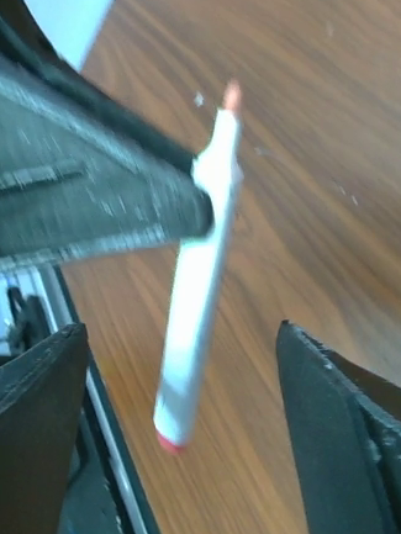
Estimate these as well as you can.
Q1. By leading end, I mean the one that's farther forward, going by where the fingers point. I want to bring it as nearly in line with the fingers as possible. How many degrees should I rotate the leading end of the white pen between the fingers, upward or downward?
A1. turn it downward by 64 degrees

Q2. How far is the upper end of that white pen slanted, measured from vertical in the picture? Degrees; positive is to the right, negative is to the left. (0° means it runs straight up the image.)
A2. 12

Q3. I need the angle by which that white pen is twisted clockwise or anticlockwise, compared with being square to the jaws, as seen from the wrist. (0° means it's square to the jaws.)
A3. clockwise by 11 degrees

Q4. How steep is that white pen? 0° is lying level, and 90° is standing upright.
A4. 15 degrees

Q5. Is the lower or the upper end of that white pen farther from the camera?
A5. the lower end

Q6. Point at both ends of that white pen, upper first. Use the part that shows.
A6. (241, 83) and (165, 450)

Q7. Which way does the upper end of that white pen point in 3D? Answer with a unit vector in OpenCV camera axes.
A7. (0.18, -0.90, -0.38)

